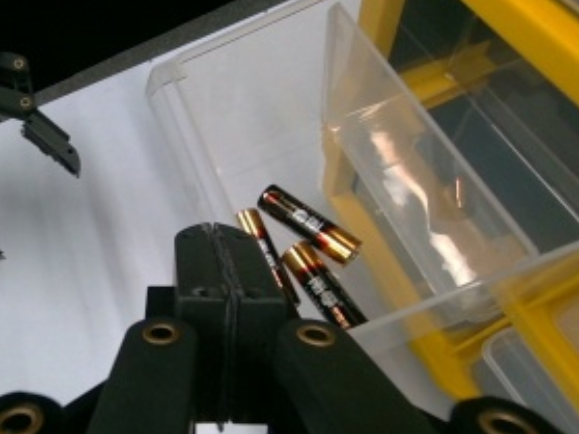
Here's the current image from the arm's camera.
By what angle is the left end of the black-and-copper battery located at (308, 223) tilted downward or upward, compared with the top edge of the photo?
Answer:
34° upward
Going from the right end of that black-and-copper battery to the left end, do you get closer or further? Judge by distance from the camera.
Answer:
further
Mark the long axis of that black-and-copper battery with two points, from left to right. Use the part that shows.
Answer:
(263, 193) and (355, 256)
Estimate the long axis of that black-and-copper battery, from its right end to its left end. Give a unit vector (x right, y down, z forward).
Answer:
[-0.78, -0.56, 0.28]
